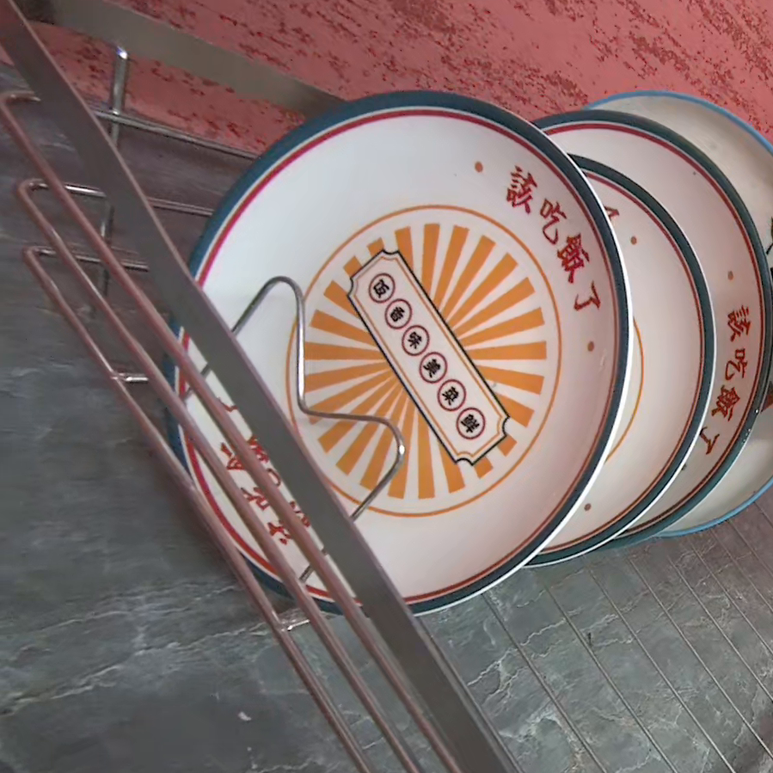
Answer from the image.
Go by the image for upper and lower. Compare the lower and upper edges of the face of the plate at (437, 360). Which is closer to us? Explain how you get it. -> Normal (right, down, forward): (-0.65, -0.20, -0.73)
Result: The lower edge.
